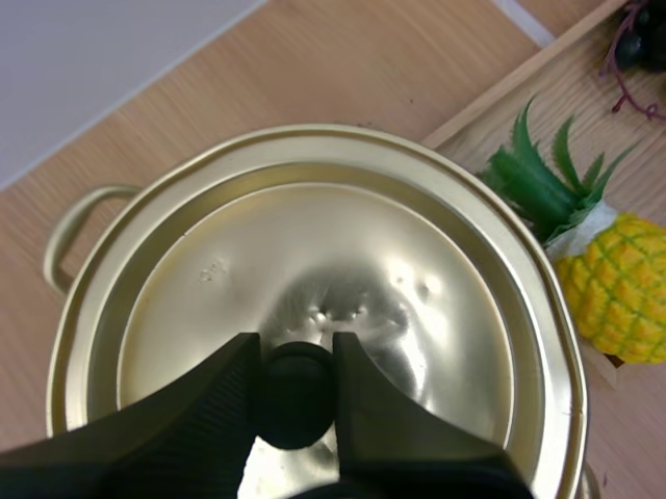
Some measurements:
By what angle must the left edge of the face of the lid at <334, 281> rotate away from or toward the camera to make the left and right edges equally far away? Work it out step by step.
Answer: Normal (right, down, forward): (-0.06, -0.07, -1.00)
Result: turn it toward the camera by 3 deg
